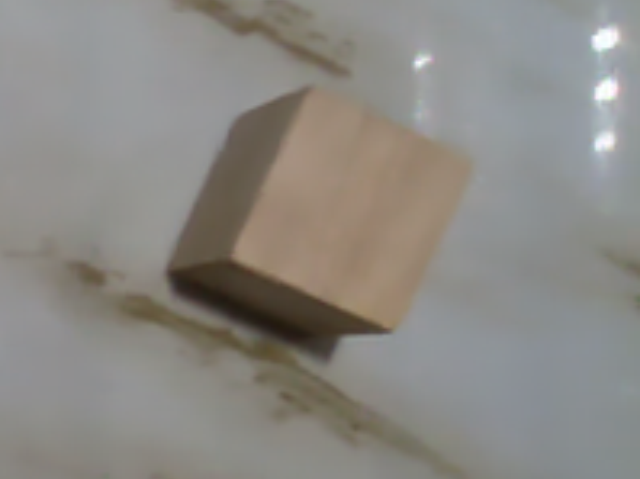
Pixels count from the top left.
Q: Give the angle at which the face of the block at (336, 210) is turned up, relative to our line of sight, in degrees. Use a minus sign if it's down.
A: 4
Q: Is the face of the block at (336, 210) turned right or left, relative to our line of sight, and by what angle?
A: 27 degrees right
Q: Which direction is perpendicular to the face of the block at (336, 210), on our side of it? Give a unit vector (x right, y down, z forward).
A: [0.44, -0.05, -0.90]
